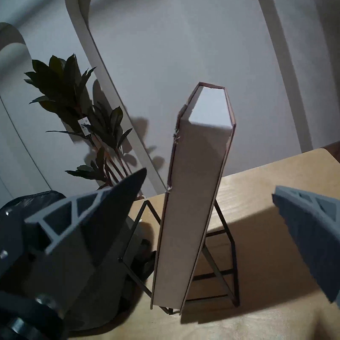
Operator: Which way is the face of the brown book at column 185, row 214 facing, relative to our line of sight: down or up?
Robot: down
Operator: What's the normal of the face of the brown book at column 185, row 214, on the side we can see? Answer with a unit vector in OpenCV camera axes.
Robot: (-0.16, 0.53, -0.83)
